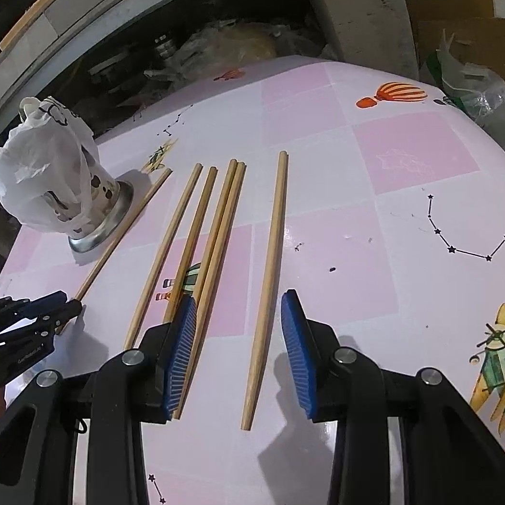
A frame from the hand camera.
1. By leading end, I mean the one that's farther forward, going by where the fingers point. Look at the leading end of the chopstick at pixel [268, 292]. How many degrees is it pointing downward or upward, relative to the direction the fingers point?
up by 39°
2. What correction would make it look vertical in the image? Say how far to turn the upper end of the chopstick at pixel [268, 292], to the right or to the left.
turn it left by 8°
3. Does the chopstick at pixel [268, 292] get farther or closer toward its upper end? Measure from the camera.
farther
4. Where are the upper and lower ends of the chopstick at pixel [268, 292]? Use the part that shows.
[284, 151] and [246, 430]
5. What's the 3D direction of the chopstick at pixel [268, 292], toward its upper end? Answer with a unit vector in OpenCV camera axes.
x=0.14, y=-0.84, z=0.52
